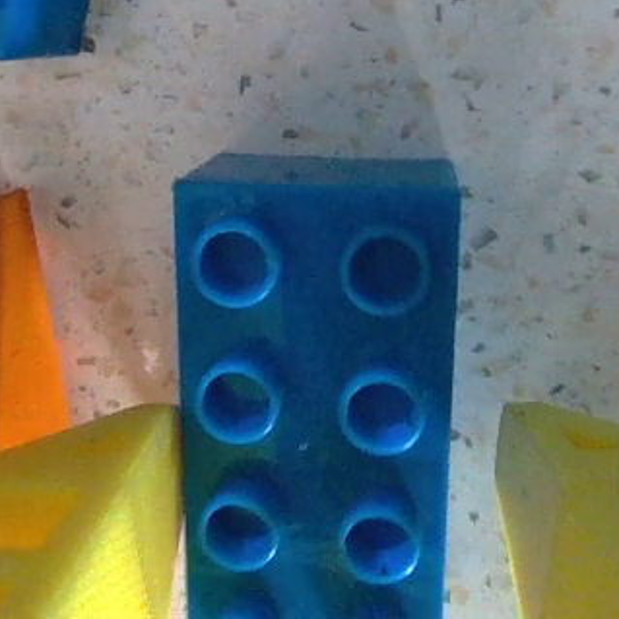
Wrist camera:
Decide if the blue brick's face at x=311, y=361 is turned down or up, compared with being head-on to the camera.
Down.
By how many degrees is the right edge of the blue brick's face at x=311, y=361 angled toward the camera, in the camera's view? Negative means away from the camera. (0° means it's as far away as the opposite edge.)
5
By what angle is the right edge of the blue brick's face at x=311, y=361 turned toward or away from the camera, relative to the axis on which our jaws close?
3° toward.
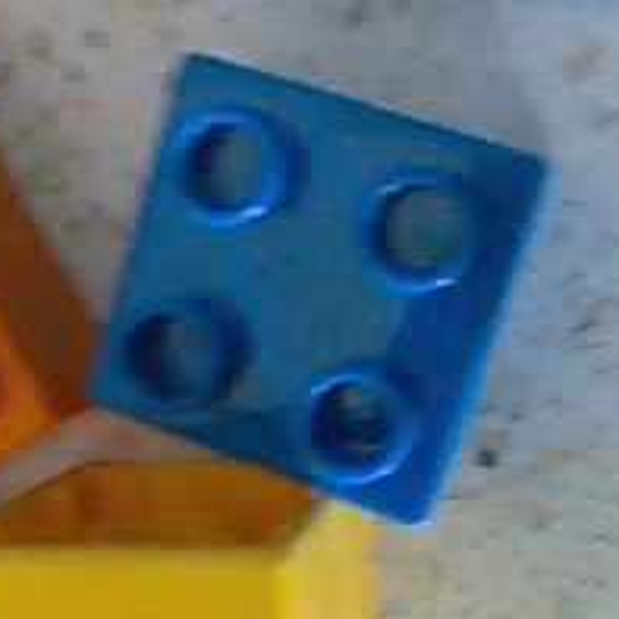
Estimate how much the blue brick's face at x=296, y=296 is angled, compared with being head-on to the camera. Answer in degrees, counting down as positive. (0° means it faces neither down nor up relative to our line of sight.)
4
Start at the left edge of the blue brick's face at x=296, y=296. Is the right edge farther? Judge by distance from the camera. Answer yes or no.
No.
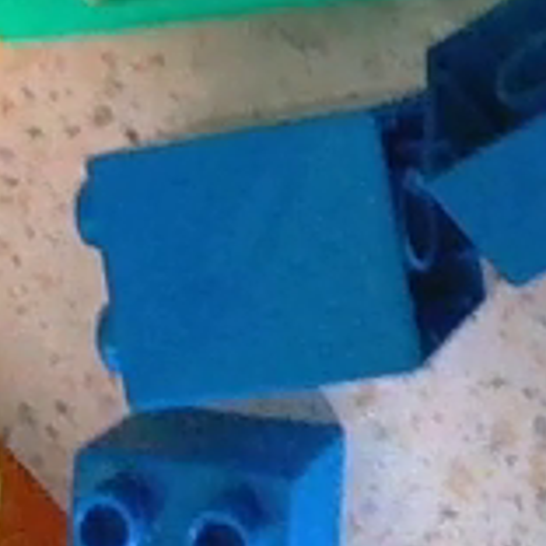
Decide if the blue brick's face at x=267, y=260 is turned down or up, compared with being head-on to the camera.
Down.
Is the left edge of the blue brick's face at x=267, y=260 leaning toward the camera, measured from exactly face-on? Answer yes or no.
No.
